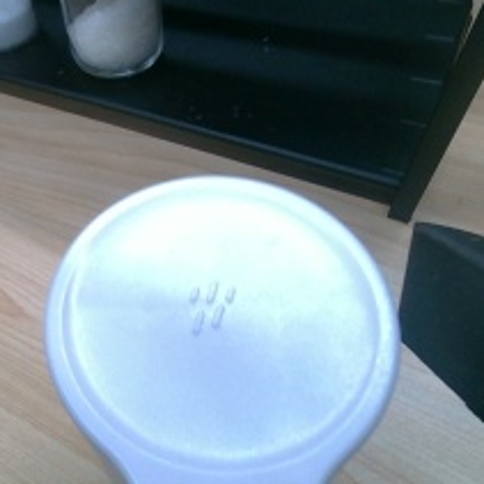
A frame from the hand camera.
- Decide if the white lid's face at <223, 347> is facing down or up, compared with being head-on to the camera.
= Up
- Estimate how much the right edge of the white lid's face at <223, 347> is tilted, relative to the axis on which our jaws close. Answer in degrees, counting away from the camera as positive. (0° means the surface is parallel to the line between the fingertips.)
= -8
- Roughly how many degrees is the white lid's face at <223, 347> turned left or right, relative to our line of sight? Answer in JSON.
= {"direction": "right", "degrees": 2}
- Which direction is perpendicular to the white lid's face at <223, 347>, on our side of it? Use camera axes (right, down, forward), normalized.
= x=0.06, y=-0.51, z=-0.86
